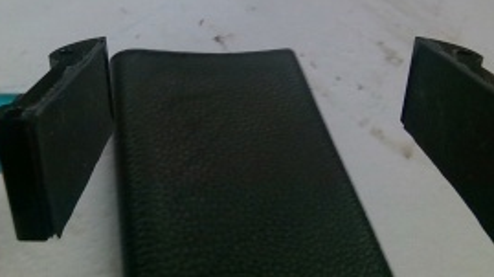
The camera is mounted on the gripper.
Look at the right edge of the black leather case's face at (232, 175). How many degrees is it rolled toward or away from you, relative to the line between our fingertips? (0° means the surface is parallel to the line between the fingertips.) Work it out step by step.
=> Normal (right, down, forward): [0.25, -0.52, -0.81]
Line between the fingertips: [1.00, 0.00, 0.06]
Result: 12° away.
